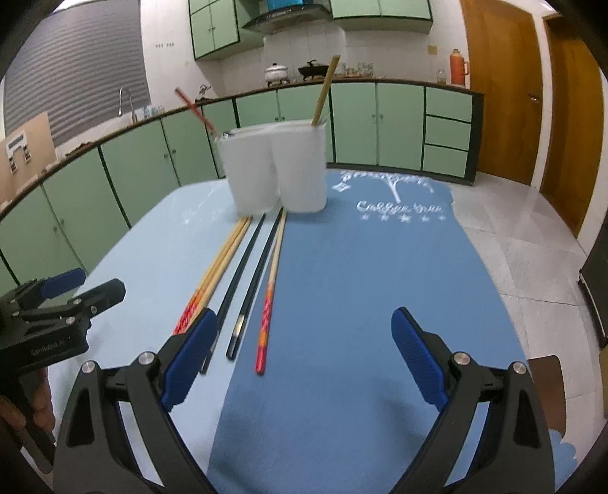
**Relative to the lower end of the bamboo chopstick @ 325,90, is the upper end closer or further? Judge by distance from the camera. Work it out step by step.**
Ends: upper 337,54; lower 313,126
Axis, lower to upper (right, down, forward): [0.21, -0.46, -0.86]
Result: closer

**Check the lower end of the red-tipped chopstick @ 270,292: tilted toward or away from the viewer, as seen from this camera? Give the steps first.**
Ends: lower 258,374; upper 284,209
Axis, upper to lower (right, down, forward): [-0.02, 0.61, -0.79]
Result: toward the viewer

